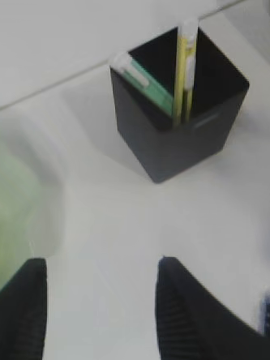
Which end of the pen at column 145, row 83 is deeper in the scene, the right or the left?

Right

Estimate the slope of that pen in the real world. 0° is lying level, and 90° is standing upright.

54°

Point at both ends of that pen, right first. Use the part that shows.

column 175, row 110 and column 114, row 56

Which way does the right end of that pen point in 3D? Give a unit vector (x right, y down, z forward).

x=0.60, y=0.35, z=0.72

